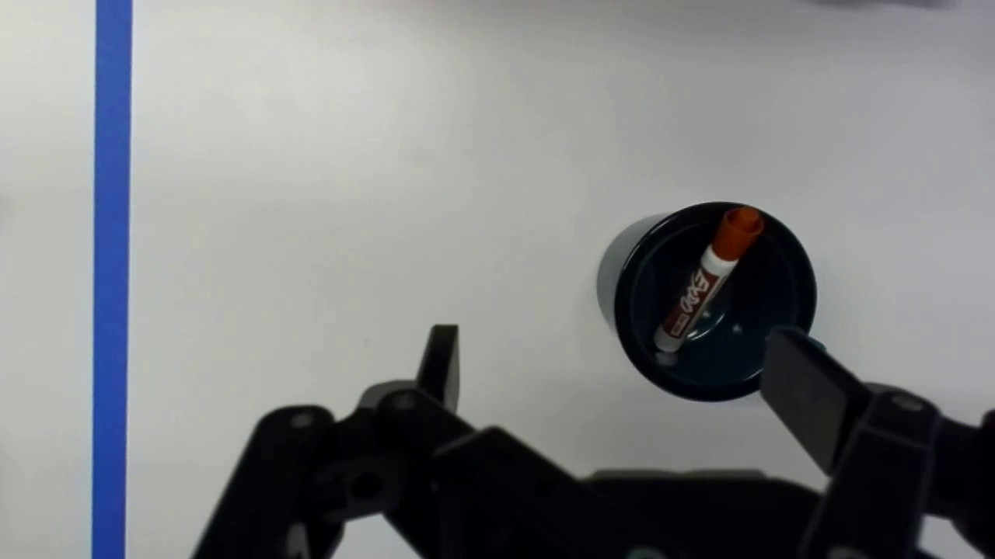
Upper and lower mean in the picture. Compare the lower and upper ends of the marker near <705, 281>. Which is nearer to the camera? Upper
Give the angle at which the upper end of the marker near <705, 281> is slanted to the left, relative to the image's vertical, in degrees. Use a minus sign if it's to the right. -33
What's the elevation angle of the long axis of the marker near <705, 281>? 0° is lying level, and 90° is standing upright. 44°
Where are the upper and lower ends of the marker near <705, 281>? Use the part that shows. <753, 208> and <660, 350>
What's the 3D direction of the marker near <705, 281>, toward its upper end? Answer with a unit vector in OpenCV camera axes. [0.13, -0.63, -0.77]
